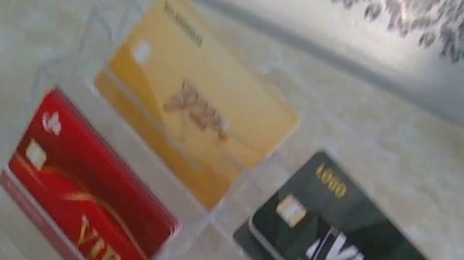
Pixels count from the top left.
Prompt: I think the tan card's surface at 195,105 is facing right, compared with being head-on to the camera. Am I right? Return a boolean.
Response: false

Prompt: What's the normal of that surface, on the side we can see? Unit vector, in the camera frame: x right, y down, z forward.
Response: [-0.26, -0.18, -0.95]

